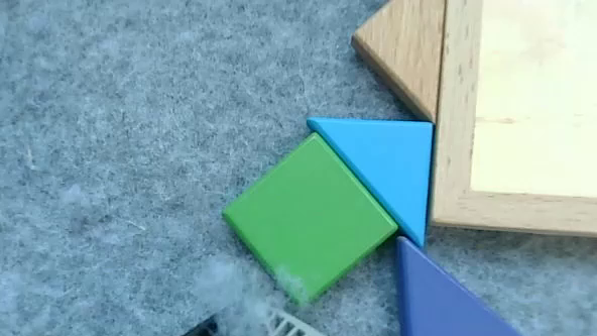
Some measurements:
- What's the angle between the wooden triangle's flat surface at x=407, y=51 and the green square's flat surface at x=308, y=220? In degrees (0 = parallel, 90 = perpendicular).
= 6°
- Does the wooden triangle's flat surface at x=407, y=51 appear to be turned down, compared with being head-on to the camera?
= no
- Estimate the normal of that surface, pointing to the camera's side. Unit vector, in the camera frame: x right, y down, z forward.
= [-0.08, -0.16, -0.98]
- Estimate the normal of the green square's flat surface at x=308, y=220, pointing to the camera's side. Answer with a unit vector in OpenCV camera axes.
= [-0.03, -0.25, -0.97]
